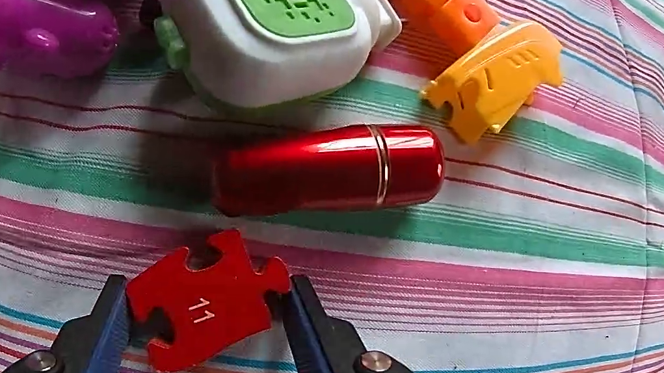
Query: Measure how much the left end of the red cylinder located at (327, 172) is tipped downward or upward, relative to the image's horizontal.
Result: Downward by 6°.
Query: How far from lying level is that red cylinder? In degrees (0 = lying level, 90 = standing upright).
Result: 3°.
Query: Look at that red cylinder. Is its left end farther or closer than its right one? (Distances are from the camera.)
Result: Closer.
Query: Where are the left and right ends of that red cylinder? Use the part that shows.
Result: (211, 185) and (443, 160)
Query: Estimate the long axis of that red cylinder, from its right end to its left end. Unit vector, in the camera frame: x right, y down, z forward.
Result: x=-0.97, y=0.11, z=-0.22
